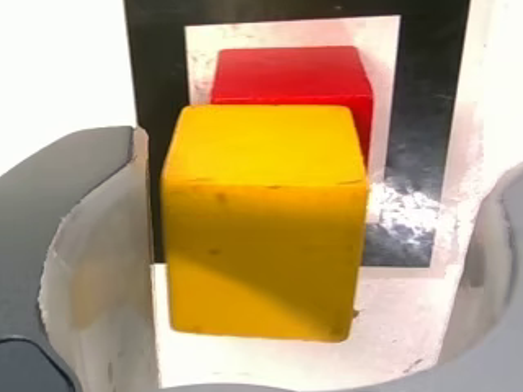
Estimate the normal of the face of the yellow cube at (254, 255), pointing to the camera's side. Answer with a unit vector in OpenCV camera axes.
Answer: x=-0.04, y=0.44, z=-0.90
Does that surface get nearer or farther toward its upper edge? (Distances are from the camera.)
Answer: Nearer.
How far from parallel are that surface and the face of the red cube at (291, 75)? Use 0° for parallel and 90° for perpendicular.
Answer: 85 deg.
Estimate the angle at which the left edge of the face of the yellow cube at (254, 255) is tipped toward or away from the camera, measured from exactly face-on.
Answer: Away by 4 deg.
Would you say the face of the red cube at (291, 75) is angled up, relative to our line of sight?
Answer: Yes.
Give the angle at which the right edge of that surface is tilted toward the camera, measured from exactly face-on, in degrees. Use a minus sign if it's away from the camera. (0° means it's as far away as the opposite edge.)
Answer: 2
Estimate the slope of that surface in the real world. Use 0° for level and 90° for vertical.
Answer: 90 deg.
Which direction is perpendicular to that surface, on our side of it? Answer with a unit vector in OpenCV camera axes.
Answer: x=-0.01, y=-0.86, z=-0.51
